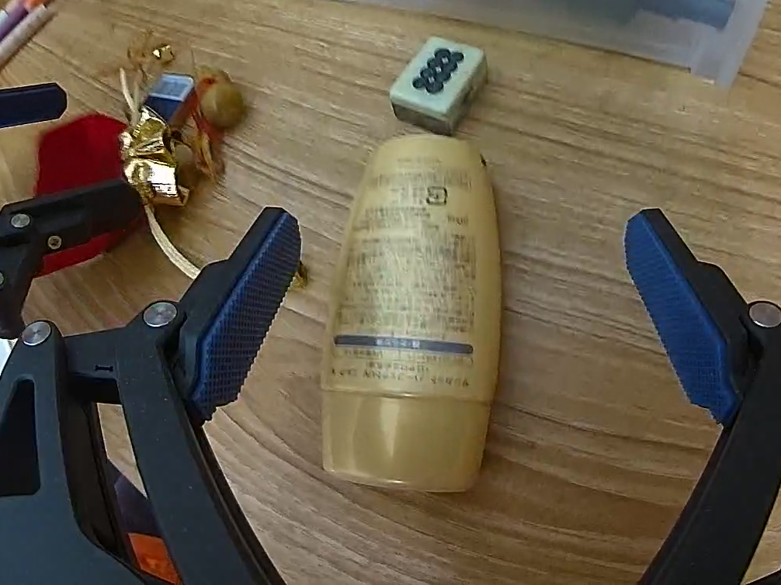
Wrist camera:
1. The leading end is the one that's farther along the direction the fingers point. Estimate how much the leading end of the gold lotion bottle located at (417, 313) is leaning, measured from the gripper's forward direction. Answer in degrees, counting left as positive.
-4
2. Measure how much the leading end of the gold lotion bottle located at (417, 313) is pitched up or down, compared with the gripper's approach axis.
up by 35°
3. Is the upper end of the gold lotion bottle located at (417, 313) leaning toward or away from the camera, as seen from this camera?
away
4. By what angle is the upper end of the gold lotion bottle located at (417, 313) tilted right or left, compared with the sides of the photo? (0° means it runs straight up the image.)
right by 6°
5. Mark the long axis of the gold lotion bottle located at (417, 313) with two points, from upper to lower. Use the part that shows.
(436, 135) and (401, 488)
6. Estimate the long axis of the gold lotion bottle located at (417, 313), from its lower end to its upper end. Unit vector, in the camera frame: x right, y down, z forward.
x=0.13, y=-0.96, z=0.26
